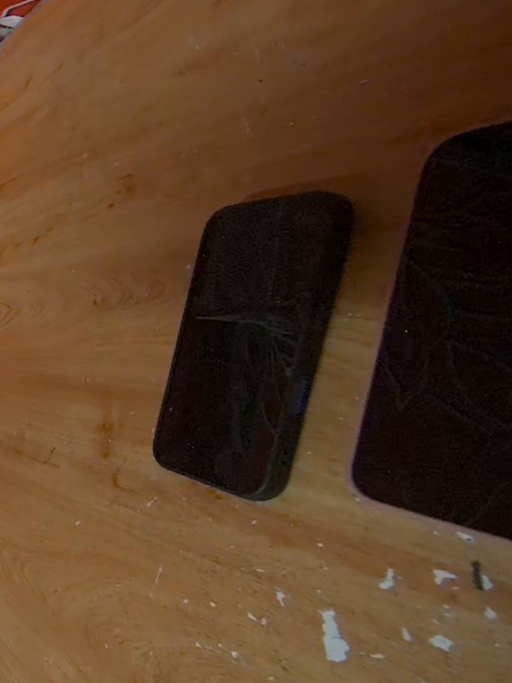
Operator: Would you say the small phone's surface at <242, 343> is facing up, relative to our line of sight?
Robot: Yes
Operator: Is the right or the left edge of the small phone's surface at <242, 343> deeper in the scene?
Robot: Left
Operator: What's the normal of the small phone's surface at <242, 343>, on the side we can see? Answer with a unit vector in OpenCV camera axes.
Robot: [-0.70, -0.21, -0.69]
